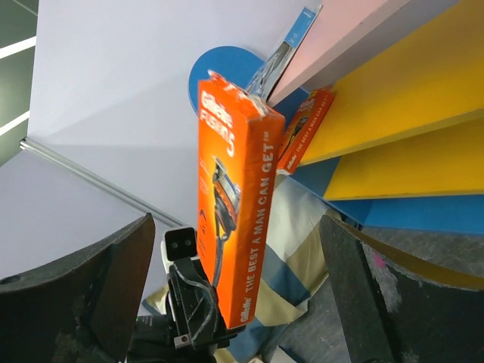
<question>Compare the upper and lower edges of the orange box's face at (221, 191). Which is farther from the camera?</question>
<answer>the lower edge</answer>
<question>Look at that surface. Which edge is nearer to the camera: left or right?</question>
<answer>the right edge</answer>
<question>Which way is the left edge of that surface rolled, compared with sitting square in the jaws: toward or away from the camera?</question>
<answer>away from the camera</answer>
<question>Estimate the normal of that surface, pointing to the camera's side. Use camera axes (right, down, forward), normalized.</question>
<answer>[-0.91, 0.12, -0.39]</answer>
